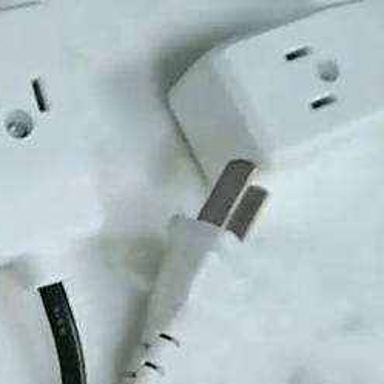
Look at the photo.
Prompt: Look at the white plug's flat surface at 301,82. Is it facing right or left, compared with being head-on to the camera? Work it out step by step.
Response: Normal (right, down, forward): x=0.52, y=-0.29, z=-0.80
Result: Right.

